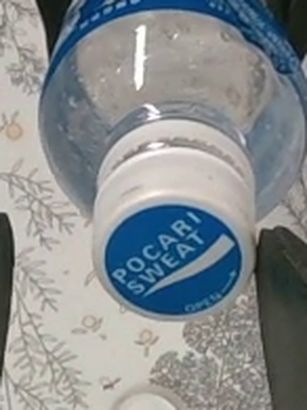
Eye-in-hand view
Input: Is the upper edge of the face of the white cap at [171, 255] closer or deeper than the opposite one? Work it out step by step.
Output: Normal (right, down, forward): x=0.01, y=0.49, z=-0.87
Result: Closer
